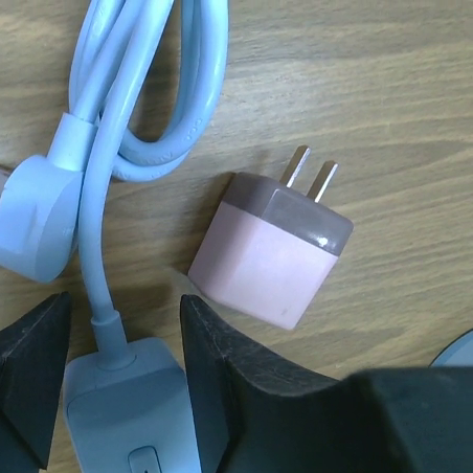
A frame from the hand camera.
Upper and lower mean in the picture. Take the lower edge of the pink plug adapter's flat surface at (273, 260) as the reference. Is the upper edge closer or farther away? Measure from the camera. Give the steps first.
Normal (right, down, forward): (0.39, 0.25, -0.89)
Result: Closer.
